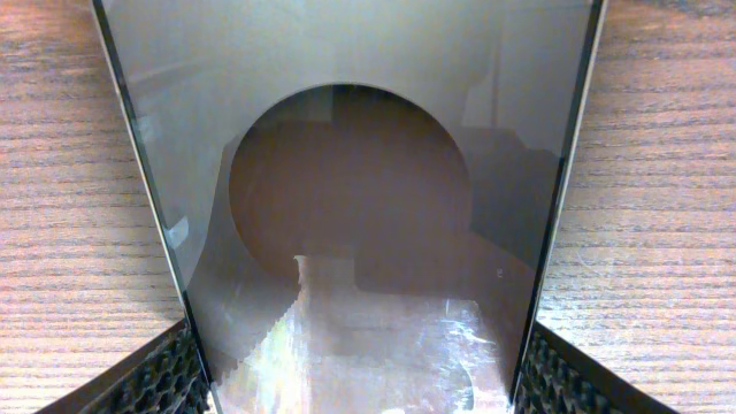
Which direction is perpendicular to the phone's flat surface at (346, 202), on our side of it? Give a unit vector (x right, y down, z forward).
(-0.02, 0.38, -0.93)
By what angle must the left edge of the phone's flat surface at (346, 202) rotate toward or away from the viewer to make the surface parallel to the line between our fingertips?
0°
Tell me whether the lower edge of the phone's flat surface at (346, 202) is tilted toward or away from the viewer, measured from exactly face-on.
away
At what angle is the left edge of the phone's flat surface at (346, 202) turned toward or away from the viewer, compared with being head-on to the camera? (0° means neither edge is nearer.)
4° away
